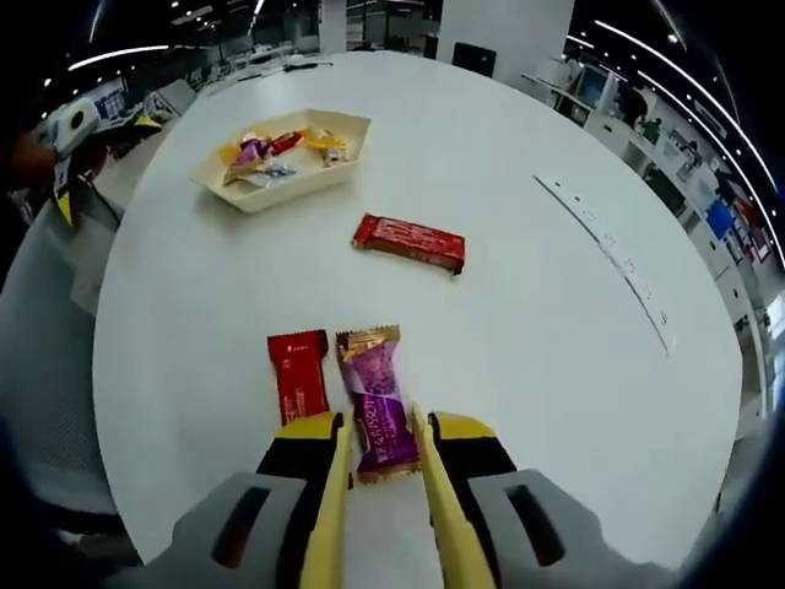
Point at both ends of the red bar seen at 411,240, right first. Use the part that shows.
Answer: 466,256 and 355,227
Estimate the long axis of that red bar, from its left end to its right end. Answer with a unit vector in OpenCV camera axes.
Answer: x=0.95, y=0.27, z=-0.14
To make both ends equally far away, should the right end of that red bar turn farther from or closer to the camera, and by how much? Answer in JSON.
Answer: {"turn": "farther", "degrees": 8}
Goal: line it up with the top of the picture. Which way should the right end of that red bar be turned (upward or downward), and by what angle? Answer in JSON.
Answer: {"turn": "up", "degrees": 14}
